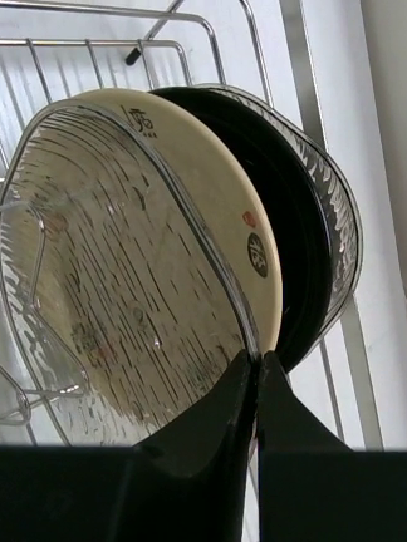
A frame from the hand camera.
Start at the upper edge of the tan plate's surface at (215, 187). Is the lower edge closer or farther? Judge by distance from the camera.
farther

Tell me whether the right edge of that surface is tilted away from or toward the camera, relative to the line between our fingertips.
toward the camera

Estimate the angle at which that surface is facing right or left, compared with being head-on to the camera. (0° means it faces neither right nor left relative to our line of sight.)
left by 33°

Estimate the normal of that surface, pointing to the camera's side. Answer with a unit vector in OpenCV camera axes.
[-0.55, 0.29, -0.78]

